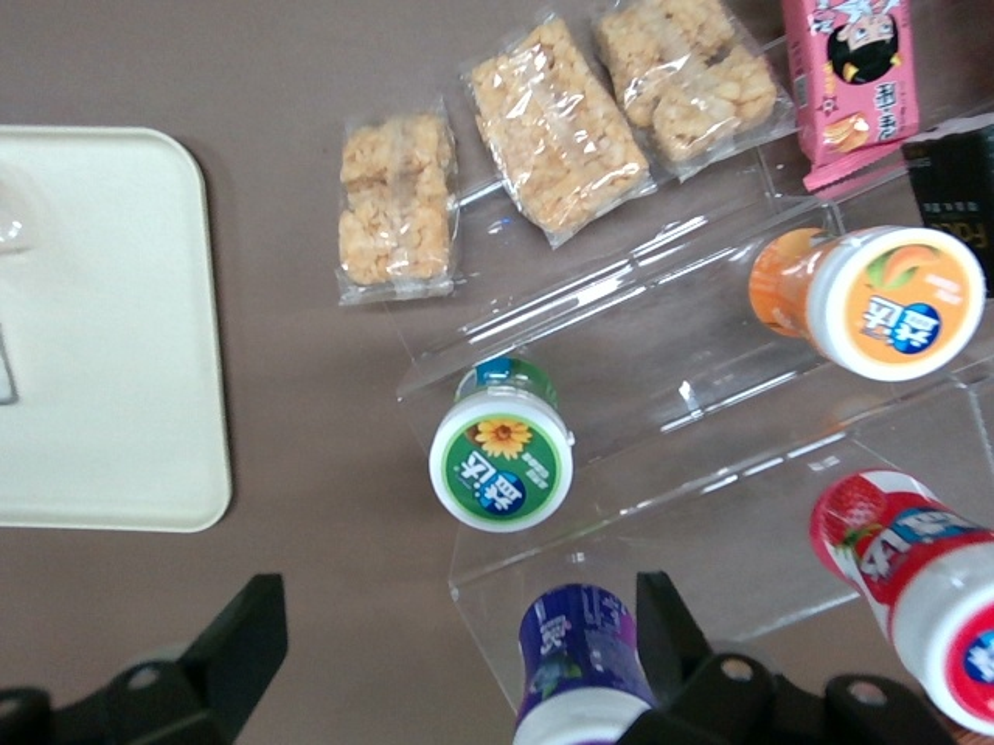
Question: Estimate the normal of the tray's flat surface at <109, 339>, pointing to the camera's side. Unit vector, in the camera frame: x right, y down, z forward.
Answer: x=-0.05, y=0.22, z=-0.97

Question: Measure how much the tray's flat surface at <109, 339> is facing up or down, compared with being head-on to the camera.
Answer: Down by 12°.

